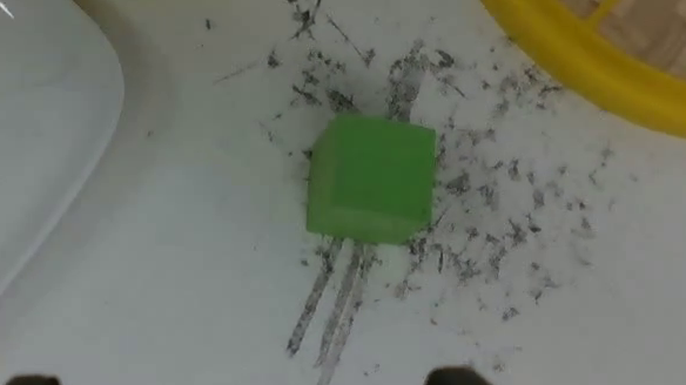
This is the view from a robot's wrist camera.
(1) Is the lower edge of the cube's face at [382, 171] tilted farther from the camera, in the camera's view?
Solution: No.
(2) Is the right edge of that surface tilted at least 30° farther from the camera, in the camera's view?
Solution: No.
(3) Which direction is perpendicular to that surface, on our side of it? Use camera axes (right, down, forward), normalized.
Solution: [0.23, -0.27, -0.94]
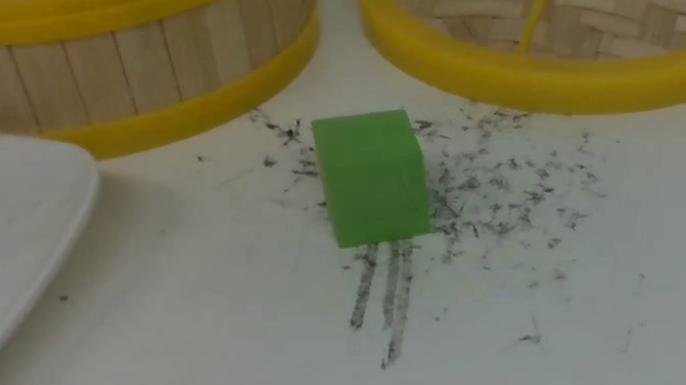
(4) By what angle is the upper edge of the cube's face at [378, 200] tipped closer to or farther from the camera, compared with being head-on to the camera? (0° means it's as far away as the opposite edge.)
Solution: 33° closer.
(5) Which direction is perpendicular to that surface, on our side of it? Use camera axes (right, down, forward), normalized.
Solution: [0.09, 0.54, -0.84]
